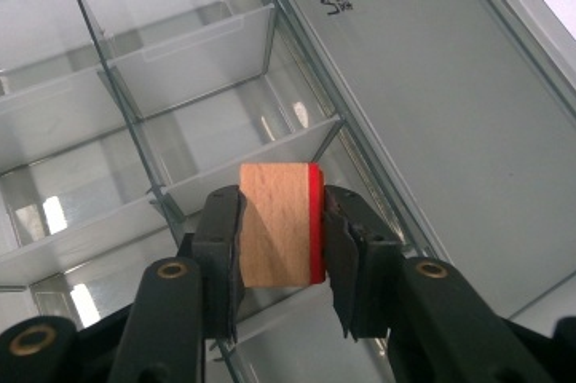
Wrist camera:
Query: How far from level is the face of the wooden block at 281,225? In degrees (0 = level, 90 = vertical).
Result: 17°
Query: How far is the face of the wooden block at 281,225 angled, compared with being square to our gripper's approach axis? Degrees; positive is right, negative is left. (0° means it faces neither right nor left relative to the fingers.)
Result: -1
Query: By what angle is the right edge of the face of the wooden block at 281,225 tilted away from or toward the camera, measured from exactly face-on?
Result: 4° away
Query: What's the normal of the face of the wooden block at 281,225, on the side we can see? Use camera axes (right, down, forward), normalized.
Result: [0.09, 0.03, -1.00]
